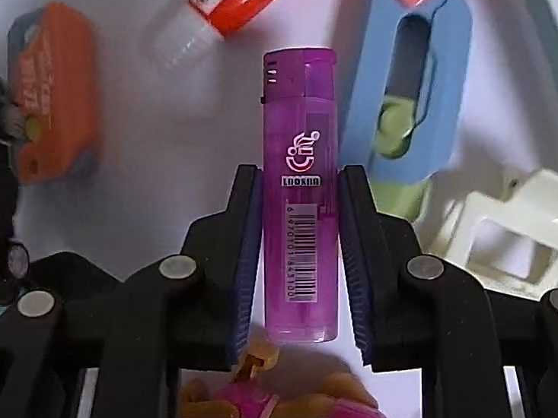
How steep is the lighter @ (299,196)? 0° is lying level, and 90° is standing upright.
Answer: 4 degrees.
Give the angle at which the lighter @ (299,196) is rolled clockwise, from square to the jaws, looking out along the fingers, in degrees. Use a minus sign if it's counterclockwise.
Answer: -1
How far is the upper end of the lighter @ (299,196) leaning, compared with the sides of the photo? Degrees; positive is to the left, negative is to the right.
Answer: 0
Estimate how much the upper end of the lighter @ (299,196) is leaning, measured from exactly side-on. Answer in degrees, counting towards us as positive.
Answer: 7
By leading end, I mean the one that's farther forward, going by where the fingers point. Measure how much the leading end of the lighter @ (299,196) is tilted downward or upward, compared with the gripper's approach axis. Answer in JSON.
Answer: {"direction": "up", "degrees": 65}
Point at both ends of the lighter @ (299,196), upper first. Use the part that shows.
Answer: (298,47) and (300,343)
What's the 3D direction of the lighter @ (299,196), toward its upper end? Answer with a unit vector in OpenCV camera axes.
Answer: x=-0.01, y=-0.99, z=-0.14
